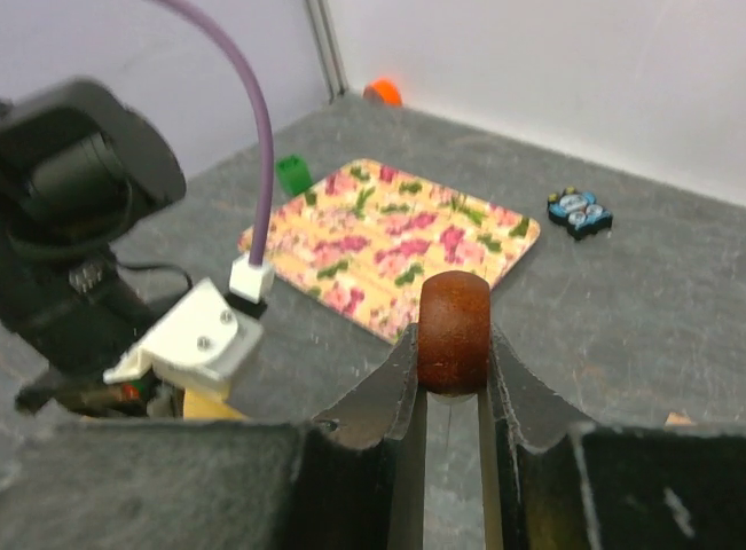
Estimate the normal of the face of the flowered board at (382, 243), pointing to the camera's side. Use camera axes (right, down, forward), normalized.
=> [-0.21, -0.72, -0.66]
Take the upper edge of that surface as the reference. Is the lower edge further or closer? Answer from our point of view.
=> Closer
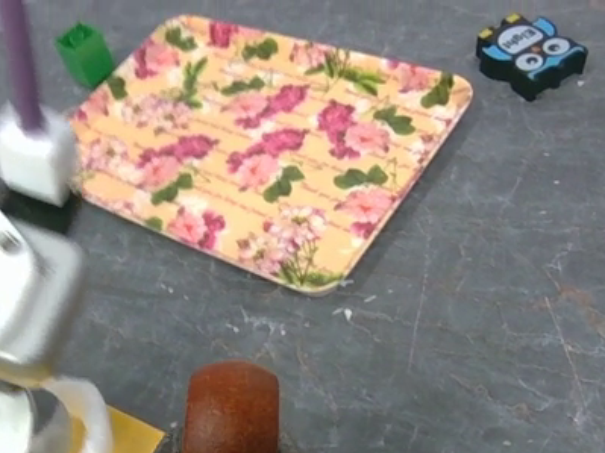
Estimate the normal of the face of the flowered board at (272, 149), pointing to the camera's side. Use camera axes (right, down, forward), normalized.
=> [-0.15, -0.65, -0.74]
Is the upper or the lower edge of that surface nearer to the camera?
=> Lower
